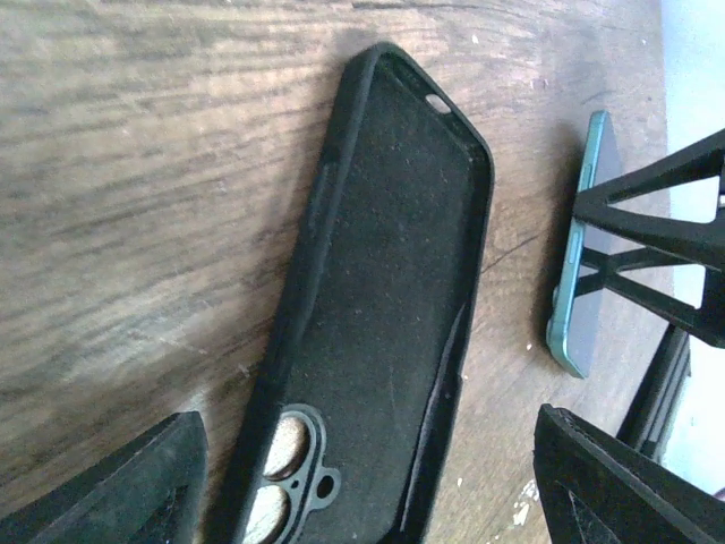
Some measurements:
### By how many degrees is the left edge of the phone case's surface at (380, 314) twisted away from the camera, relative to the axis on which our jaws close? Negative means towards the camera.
-45

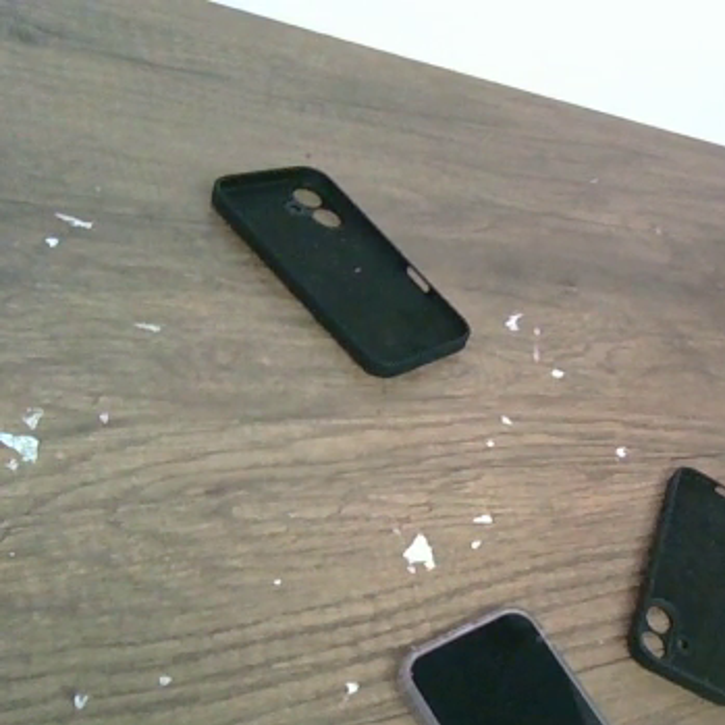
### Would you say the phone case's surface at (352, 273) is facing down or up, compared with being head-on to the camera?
up

